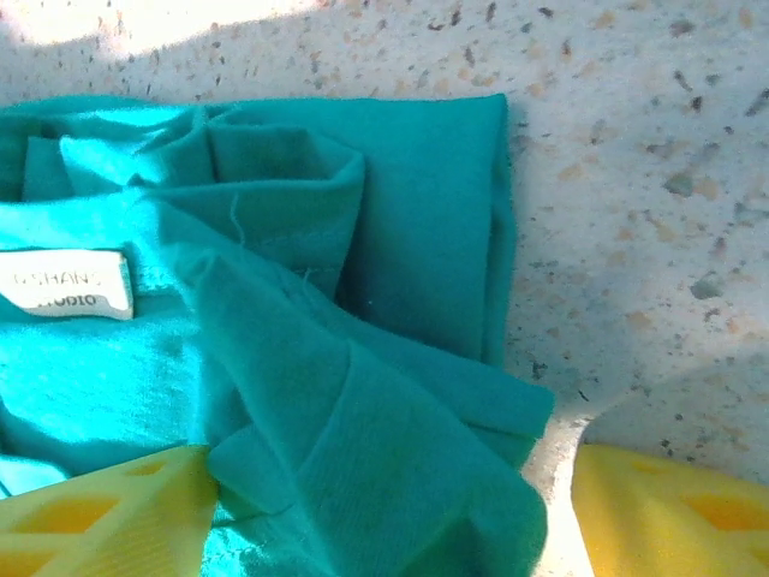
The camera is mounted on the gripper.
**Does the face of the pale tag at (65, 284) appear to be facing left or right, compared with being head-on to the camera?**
Left.

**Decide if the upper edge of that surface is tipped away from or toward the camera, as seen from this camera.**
Toward.

